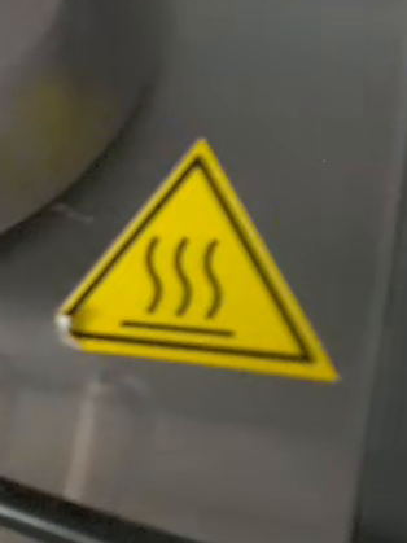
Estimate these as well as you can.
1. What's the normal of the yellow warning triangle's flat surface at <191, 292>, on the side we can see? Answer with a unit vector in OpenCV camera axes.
x=0.08, y=-0.26, z=-0.96
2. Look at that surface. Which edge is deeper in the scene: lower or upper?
The upper edge.
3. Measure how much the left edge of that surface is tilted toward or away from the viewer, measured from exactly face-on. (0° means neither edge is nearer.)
4 degrees toward the viewer.
